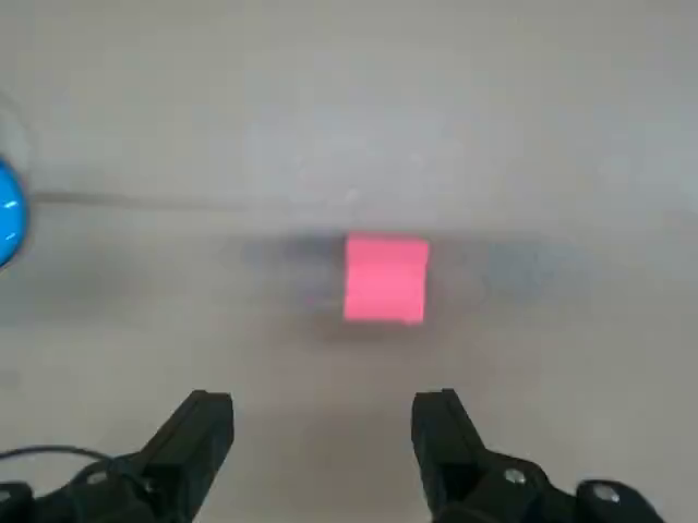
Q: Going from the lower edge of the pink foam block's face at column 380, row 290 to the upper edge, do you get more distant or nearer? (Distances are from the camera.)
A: Nearer.
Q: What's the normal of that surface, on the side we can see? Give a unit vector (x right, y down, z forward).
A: [-0.04, 0.12, -0.99]
